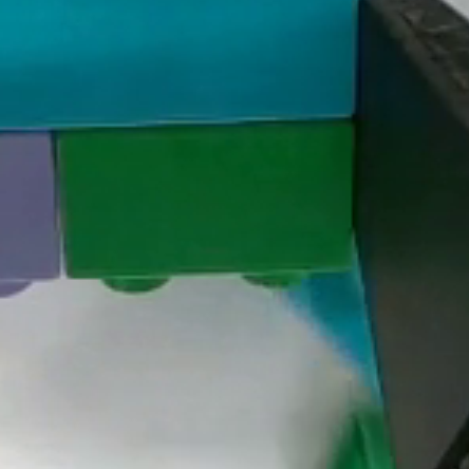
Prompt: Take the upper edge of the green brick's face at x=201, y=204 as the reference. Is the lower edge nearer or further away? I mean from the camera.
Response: further away

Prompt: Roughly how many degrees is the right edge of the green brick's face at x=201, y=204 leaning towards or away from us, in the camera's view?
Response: away from us by 5°

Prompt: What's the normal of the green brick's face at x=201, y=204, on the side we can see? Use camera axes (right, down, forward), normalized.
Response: (0.10, 0.59, -0.80)

